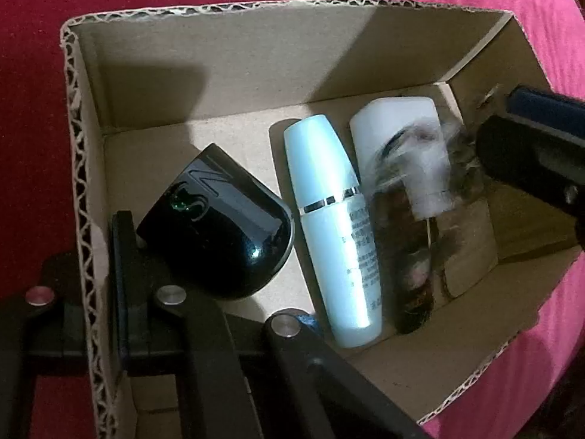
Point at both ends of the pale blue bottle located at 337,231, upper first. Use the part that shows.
301,120 and 359,345

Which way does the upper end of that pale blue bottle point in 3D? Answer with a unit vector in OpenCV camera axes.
x=-0.30, y=-0.96, z=0.01

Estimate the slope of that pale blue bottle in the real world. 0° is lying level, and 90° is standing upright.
3°

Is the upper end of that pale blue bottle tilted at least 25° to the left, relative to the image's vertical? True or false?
False

